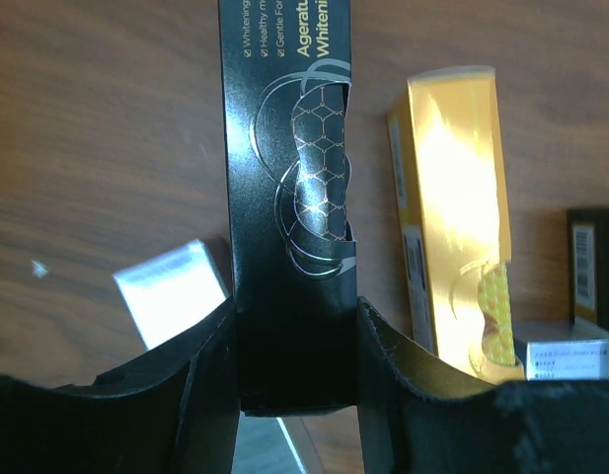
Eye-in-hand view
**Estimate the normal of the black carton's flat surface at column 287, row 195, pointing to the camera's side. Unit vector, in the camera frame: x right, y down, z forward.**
[0.00, 0.07, -1.00]

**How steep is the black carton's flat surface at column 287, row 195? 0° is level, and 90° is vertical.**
1°

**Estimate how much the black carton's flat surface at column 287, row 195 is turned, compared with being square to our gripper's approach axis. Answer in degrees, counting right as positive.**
2

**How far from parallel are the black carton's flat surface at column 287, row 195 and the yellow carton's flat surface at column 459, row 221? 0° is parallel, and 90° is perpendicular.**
2°

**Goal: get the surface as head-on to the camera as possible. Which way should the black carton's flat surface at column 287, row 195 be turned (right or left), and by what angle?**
Turn it 3° right

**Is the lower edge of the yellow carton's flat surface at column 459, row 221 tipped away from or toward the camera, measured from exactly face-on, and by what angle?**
2° away

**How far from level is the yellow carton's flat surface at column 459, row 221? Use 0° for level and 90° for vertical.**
2°

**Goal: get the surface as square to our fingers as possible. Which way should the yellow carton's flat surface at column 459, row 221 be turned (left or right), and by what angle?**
0°

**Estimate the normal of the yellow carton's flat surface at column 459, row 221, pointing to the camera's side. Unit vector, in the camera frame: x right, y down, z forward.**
[-0.03, 0.07, -1.00]

